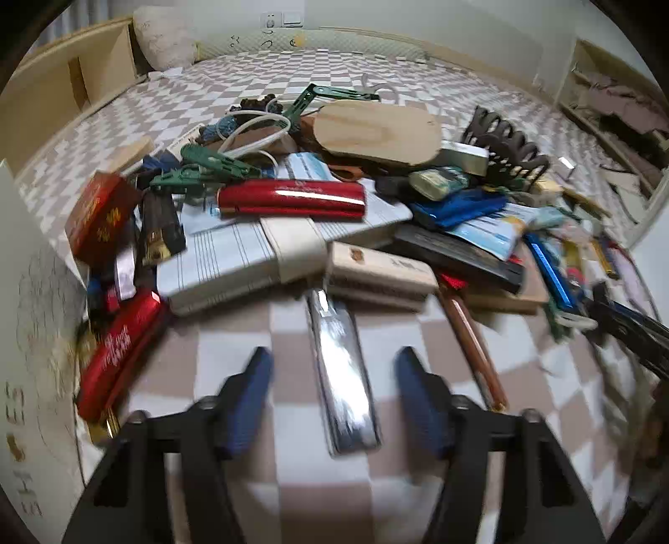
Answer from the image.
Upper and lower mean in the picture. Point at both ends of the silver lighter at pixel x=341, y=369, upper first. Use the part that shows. x=324, y=287 and x=359, y=451
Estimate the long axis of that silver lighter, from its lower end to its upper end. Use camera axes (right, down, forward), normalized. (-0.20, -0.83, 0.53)
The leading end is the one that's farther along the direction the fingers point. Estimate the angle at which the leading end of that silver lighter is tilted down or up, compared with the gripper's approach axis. 45 degrees up
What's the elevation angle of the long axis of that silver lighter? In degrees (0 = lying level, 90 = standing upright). 5 degrees
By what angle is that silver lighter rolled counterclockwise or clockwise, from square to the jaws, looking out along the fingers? 15 degrees counterclockwise
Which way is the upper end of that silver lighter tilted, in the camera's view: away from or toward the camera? Away from the camera
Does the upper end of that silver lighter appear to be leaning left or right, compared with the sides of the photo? Left
